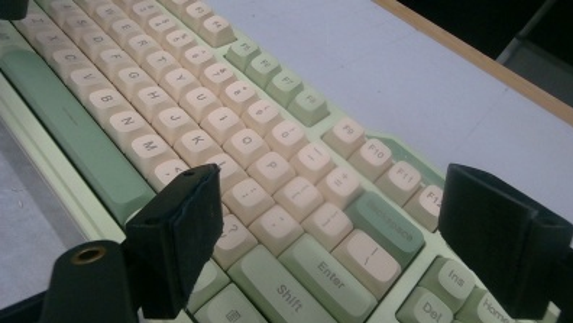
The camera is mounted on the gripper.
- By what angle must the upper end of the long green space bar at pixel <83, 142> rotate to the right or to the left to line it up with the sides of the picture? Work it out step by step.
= Ends: upper <8, 52>; lower <141, 212>
Result: turn it 40° to the right
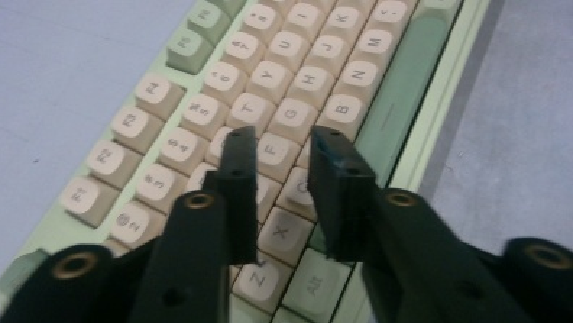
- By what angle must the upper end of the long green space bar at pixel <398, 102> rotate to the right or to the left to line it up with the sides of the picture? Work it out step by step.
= Ends: upper <436, 10>; lower <365, 179>
Result: turn it 23° to the left
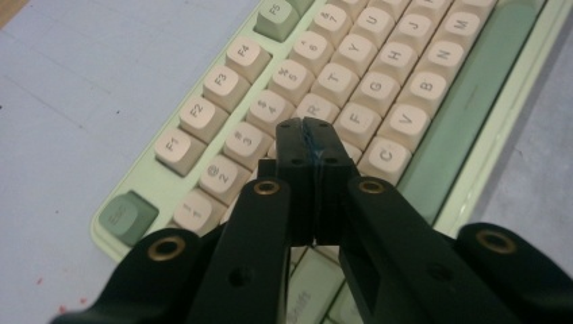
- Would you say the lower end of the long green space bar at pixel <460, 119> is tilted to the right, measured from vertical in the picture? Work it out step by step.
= Ends: lower <410, 212>; upper <523, 0>
Result: nope
